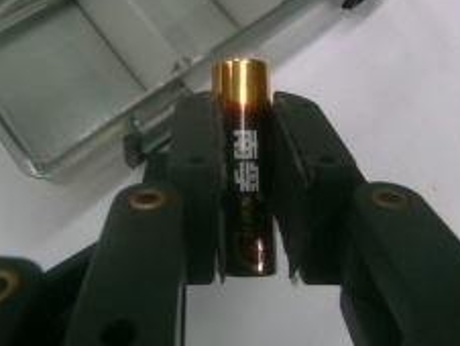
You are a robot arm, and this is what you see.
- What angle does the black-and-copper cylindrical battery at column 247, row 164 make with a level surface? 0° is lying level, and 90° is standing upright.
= 5°
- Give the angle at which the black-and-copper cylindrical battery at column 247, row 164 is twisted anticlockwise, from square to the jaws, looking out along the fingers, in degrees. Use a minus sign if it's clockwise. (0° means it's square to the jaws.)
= -1
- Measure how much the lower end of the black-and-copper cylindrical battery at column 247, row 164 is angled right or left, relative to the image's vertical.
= 0°
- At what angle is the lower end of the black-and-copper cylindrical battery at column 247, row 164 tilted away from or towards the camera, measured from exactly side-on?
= towards the camera by 6°
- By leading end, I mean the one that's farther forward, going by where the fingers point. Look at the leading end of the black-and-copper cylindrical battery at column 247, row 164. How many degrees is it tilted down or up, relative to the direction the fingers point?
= up by 58°
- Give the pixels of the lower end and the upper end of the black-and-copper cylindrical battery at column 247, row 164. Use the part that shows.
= column 248, row 276 and column 247, row 59
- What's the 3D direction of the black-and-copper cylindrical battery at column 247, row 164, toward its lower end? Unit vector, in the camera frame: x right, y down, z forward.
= [-0.01, 1.00, -0.09]
